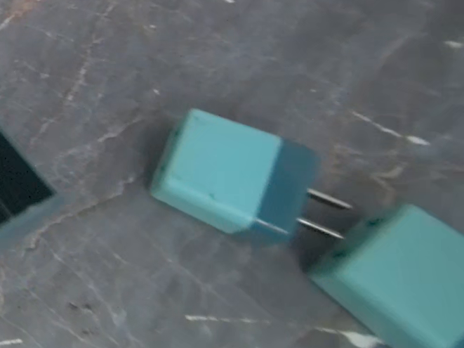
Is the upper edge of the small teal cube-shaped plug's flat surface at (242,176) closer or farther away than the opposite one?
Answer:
farther away
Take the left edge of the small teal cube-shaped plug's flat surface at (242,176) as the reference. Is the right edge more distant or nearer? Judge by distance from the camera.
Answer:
more distant
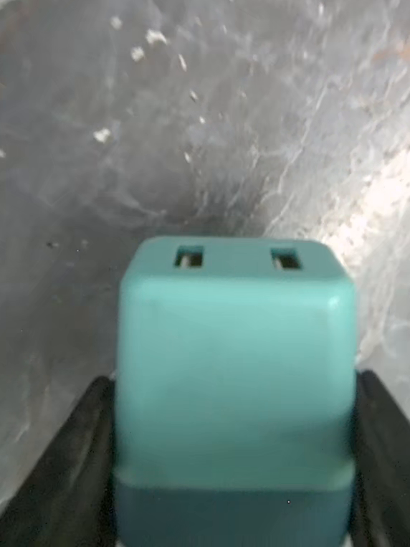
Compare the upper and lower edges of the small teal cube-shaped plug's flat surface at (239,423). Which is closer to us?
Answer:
upper
